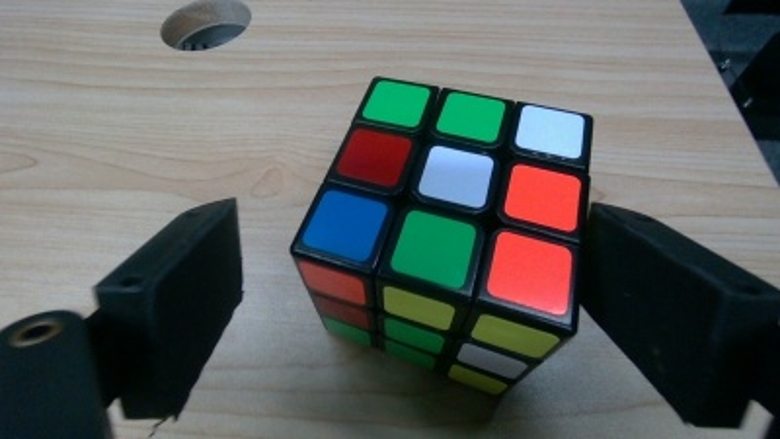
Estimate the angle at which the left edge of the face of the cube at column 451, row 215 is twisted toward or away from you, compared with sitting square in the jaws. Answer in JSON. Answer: {"direction": "away", "degrees": 4}
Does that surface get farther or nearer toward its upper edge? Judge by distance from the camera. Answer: farther
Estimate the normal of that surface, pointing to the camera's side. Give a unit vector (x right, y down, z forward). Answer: [-0.01, -0.52, -0.85]
